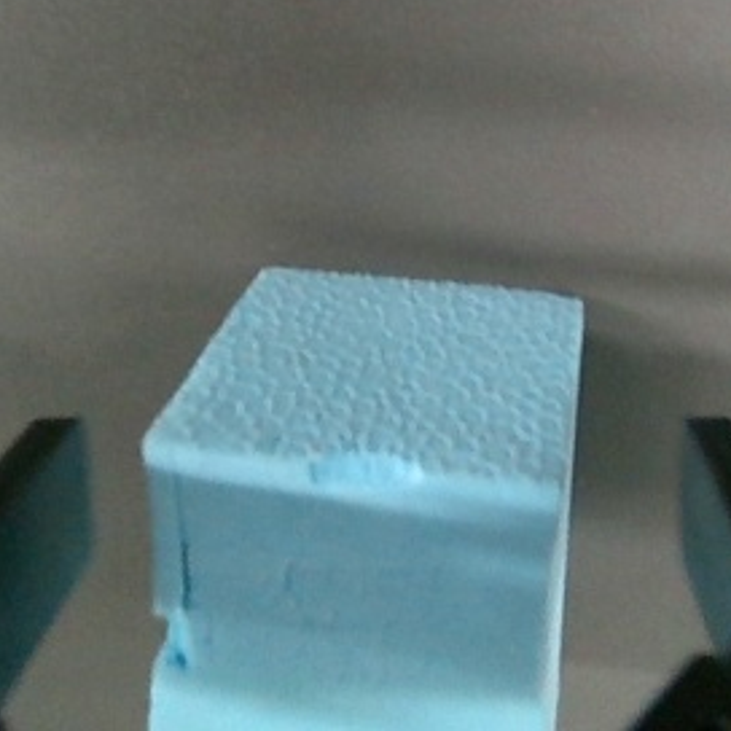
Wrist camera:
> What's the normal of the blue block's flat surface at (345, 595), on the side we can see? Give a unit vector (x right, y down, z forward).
x=-0.19, y=0.44, z=-0.88
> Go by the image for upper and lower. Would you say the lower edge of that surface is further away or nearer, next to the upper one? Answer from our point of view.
Further away.
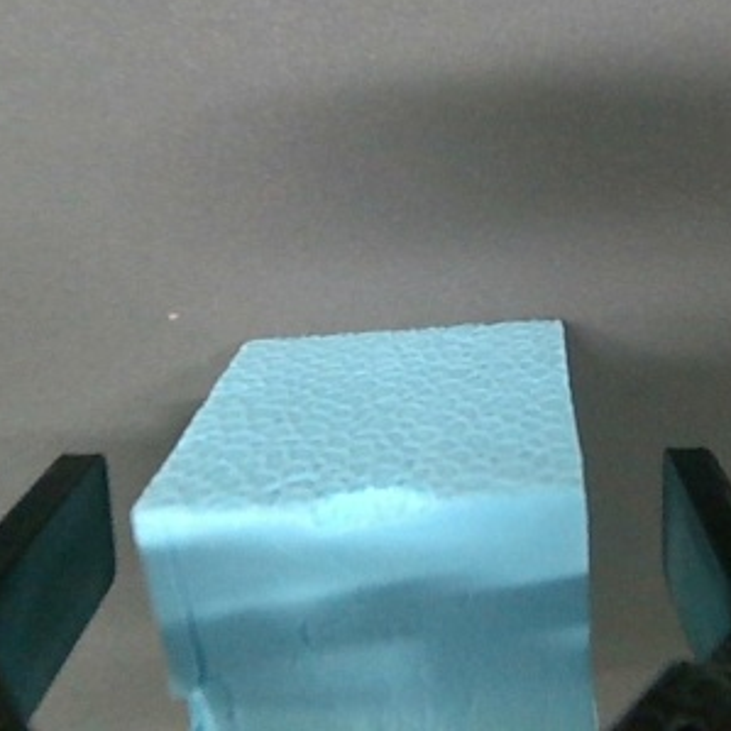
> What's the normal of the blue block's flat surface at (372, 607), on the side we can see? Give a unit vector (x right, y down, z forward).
x=-0.11, y=0.42, z=-0.90
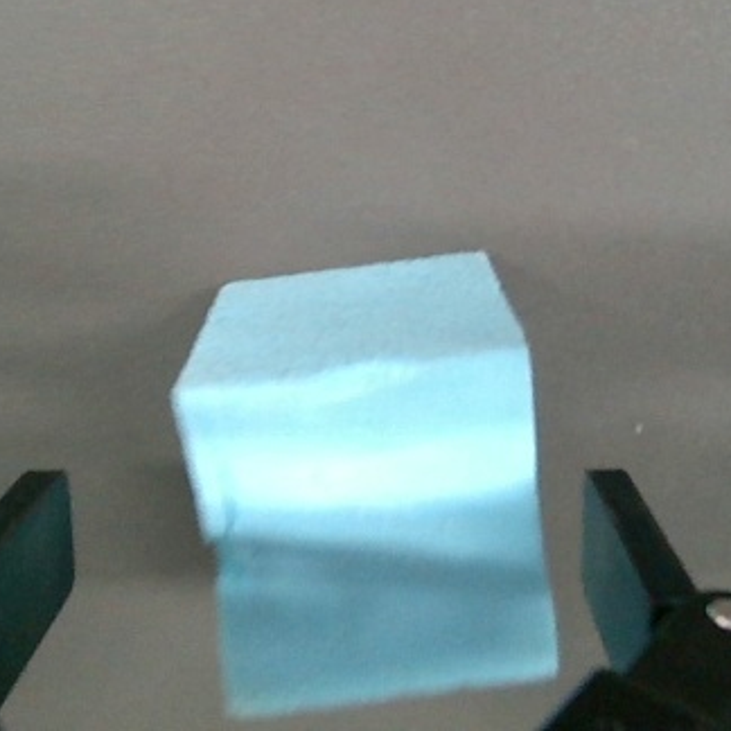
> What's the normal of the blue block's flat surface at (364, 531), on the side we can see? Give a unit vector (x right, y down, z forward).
x=0.04, y=0.30, z=-0.95
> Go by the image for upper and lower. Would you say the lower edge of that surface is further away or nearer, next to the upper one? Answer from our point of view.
Further away.
